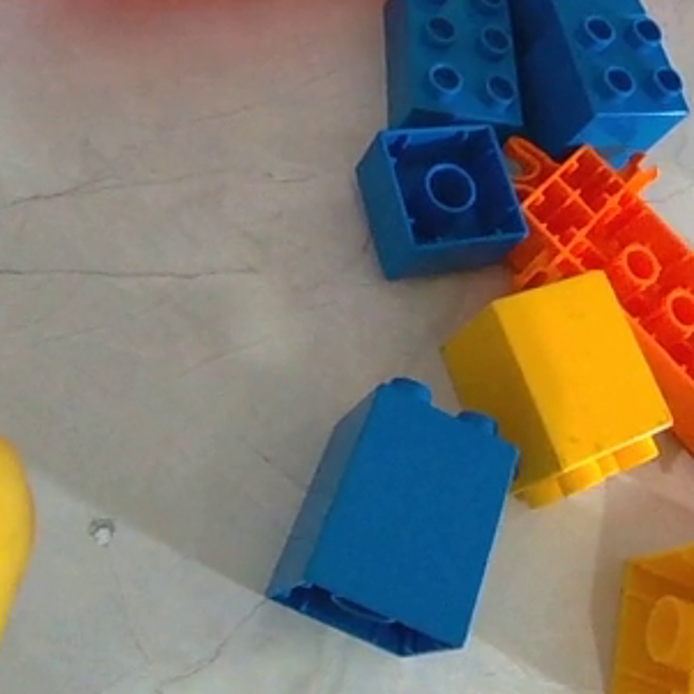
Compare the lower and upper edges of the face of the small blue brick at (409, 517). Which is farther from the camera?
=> upper
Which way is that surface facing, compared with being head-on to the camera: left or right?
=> right
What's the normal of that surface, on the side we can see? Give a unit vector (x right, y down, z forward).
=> x=0.28, y=-0.30, z=-0.91
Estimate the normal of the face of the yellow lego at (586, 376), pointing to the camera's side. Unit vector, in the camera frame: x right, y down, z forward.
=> x=0.25, y=-0.29, z=-0.92
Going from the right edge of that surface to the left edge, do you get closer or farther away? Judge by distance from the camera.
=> closer
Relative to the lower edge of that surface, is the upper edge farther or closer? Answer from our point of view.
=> farther
